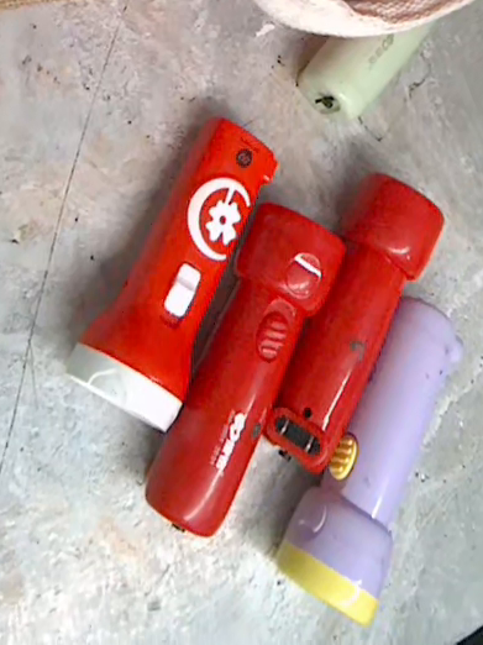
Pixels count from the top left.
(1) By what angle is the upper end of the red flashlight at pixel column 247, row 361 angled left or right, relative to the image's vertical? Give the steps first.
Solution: Ends: upper column 309, row 219; lower column 177, row 526
Result: right by 23°
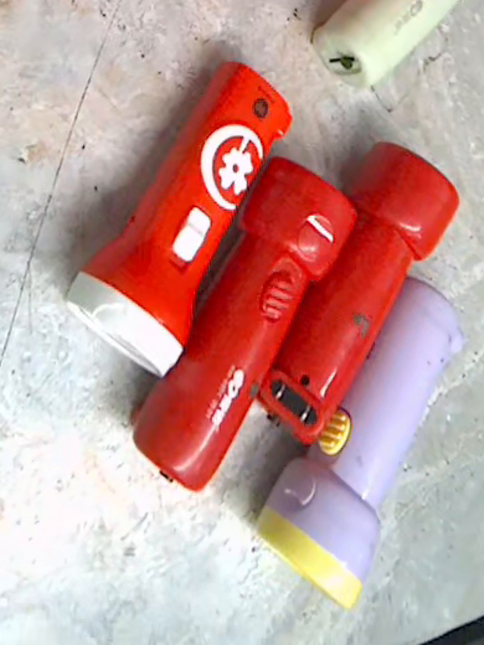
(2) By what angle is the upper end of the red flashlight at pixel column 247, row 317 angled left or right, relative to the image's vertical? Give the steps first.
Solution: Ends: upper column 317, row 175; lower column 167, row 476
Result: right by 27°
